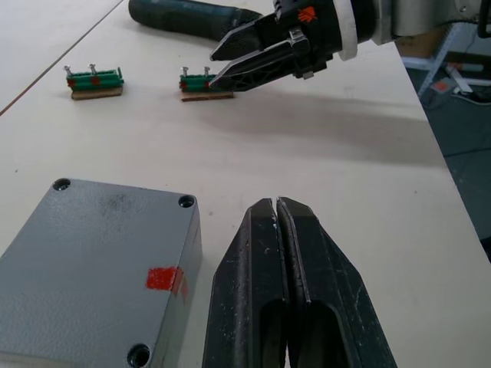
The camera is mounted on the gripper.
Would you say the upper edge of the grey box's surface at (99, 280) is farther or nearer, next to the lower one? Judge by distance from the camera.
Farther
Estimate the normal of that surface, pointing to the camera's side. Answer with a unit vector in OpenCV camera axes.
[0.07, -0.65, -0.75]
